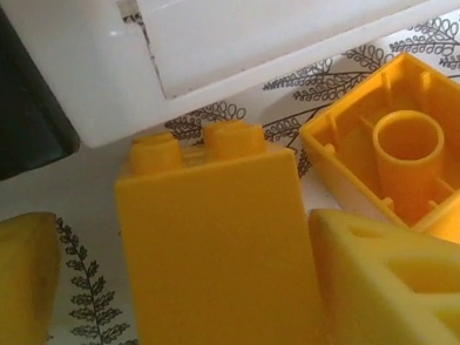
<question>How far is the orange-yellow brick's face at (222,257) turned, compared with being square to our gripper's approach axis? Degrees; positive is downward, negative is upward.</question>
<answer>-29</answer>
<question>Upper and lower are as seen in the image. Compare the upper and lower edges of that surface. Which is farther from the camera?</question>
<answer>Lower.</answer>
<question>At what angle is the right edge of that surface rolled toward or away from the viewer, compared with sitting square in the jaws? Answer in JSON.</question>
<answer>{"direction": "away", "degrees": 5}</answer>
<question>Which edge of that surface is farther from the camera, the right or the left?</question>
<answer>Right.</answer>
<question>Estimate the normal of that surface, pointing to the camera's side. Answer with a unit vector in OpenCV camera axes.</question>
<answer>[0.20, 0.17, -0.96]</answer>
